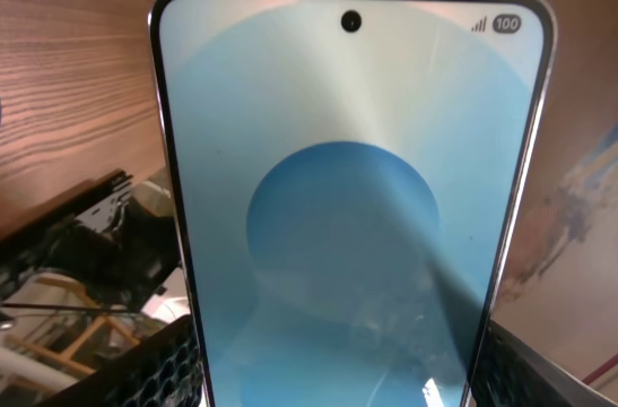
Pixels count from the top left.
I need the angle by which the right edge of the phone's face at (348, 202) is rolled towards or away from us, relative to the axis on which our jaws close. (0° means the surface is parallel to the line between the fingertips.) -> towards by 1°
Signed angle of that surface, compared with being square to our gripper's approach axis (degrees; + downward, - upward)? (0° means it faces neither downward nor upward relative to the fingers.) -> -4
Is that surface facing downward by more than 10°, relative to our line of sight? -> yes
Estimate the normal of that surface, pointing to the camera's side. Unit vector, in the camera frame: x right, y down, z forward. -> x=-0.10, y=0.38, z=-0.92
